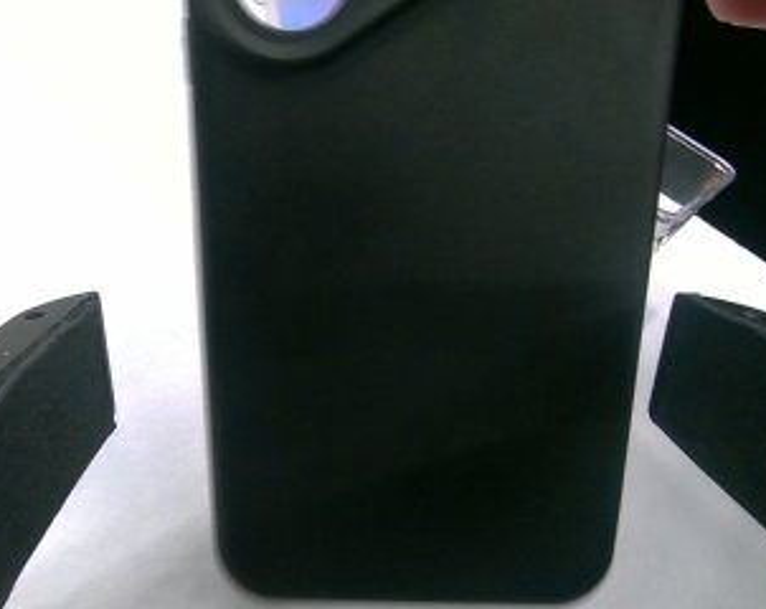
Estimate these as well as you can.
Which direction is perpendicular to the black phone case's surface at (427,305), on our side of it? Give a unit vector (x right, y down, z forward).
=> (0.14, 0.24, -0.96)
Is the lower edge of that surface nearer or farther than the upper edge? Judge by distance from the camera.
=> farther
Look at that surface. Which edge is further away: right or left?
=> right
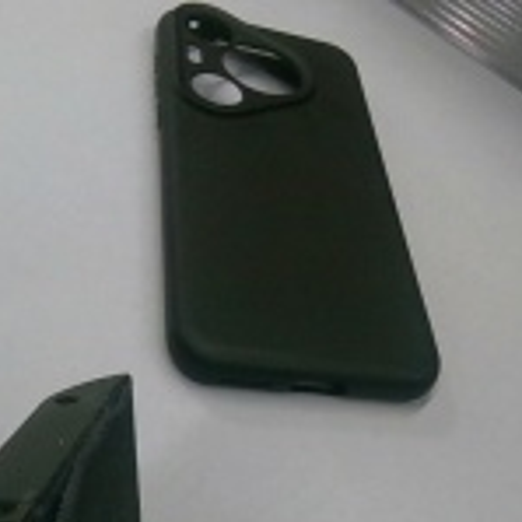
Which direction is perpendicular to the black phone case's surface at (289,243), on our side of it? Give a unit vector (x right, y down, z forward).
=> (0.28, -0.68, -0.68)
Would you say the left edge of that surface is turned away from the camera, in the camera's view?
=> no
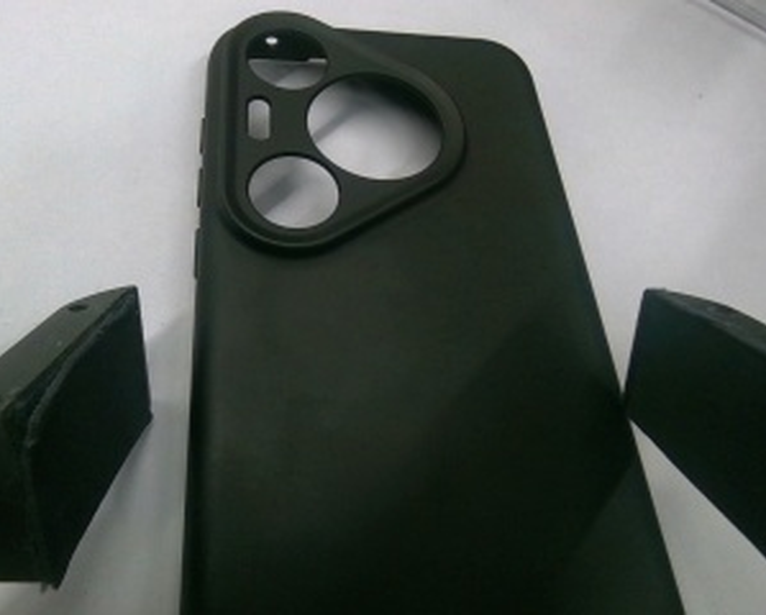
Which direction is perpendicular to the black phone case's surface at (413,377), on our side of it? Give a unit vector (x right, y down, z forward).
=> (0.21, -0.42, -0.89)
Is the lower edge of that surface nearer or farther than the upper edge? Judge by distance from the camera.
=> nearer
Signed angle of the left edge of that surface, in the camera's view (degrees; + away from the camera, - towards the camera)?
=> -16
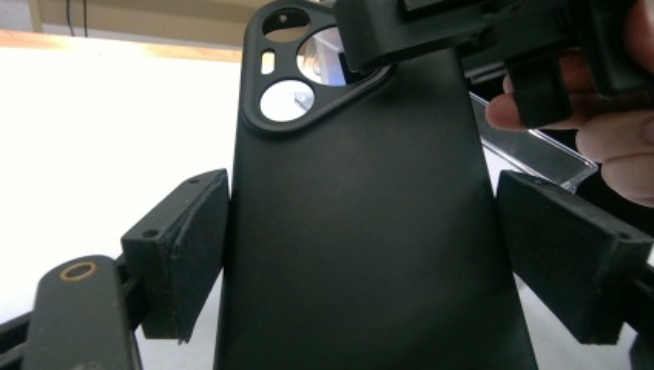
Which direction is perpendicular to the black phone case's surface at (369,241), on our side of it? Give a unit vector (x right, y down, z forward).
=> (-0.05, -0.31, -0.95)
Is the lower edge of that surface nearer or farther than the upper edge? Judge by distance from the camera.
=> nearer
